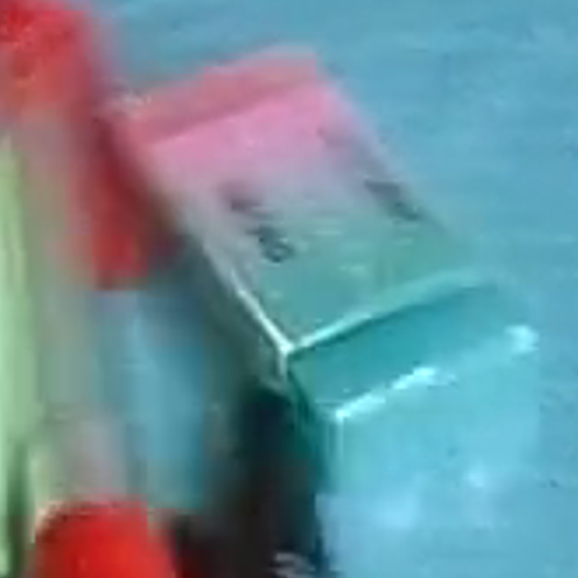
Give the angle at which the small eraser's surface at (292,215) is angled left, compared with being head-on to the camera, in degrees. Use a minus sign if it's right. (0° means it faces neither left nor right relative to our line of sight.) 8
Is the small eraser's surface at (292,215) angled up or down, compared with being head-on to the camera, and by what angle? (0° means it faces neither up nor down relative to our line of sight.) 49° up
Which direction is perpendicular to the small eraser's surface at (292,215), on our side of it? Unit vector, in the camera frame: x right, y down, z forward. (-0.09, -0.73, -0.67)
